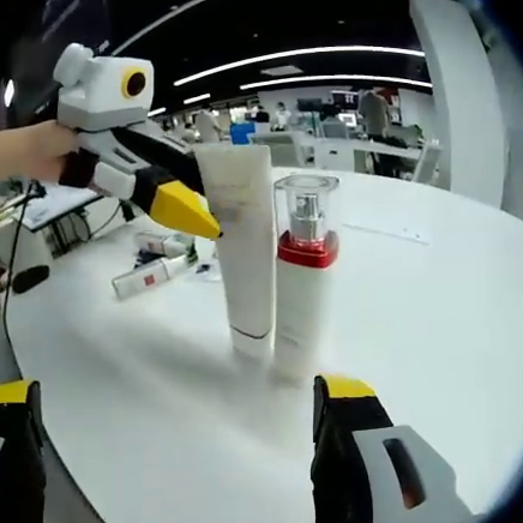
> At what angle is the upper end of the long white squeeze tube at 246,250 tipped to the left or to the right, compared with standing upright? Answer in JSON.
{"direction": "none", "degrees": 0}
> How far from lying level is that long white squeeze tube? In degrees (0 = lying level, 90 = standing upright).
88 deg.
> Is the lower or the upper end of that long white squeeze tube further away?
Lower.
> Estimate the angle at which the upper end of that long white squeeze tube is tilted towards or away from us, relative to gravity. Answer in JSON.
{"direction": "away", "degrees": 2}
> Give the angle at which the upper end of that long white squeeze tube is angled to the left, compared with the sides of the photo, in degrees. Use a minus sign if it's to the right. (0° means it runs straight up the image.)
6
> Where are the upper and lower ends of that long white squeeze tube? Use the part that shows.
230,140 and 253,362
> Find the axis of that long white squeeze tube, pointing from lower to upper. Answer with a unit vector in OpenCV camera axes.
[-0.06, -0.88, -0.47]
